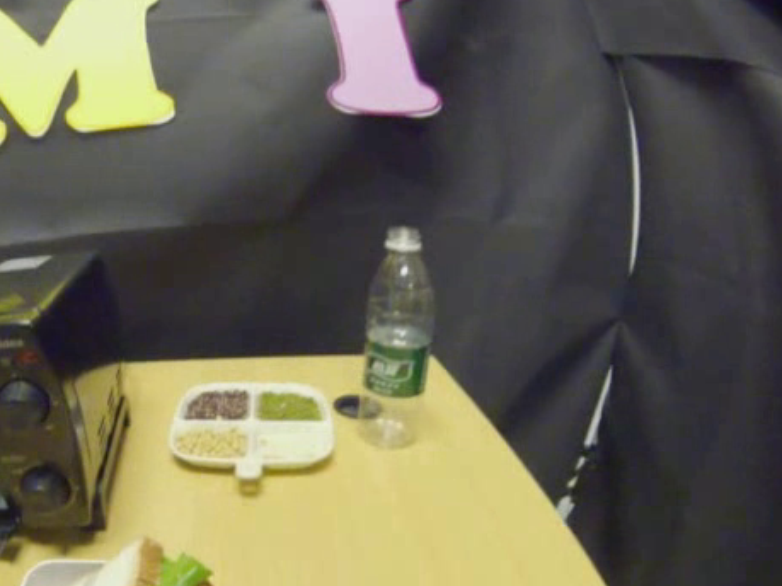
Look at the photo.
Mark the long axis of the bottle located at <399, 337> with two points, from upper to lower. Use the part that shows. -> <403, 226> and <386, 447>
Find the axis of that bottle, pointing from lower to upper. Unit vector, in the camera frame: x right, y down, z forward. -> x=0.06, y=-0.99, z=-0.13
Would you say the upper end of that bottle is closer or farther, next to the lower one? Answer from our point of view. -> closer
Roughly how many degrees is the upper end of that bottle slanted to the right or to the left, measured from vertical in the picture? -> right by 4 degrees
